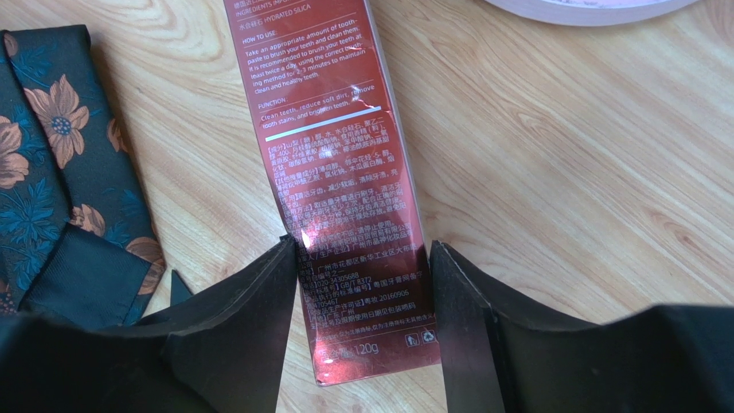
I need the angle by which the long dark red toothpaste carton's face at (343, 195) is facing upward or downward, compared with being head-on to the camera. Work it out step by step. Normal (right, down, forward): [-0.11, 0.01, -0.99]
Result: 1° up
